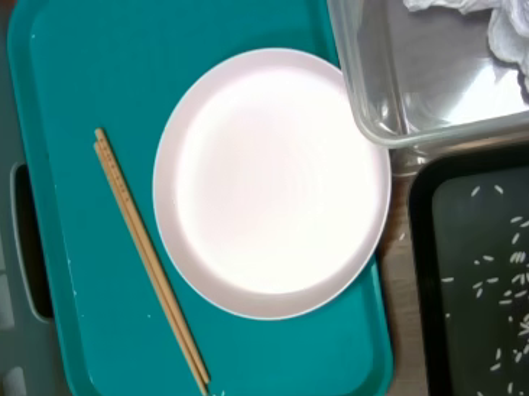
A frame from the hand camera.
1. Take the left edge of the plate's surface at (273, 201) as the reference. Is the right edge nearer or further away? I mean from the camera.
Nearer.
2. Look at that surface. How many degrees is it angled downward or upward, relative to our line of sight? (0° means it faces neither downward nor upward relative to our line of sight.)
Up by 2 degrees.
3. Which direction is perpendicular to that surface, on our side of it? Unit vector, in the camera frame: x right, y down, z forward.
(-0.40, -0.04, -0.92)
